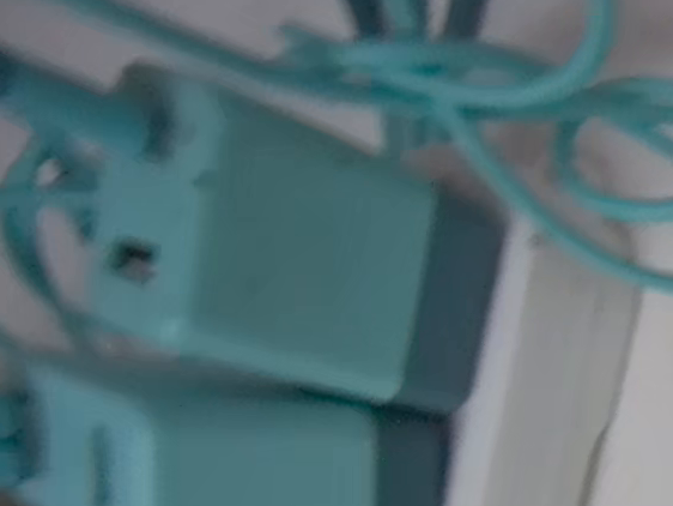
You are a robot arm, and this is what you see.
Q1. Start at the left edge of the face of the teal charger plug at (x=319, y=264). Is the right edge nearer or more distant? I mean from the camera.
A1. More distant.

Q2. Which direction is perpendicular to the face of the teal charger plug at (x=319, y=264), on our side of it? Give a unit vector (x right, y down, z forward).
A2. [0.48, -0.06, -0.87]

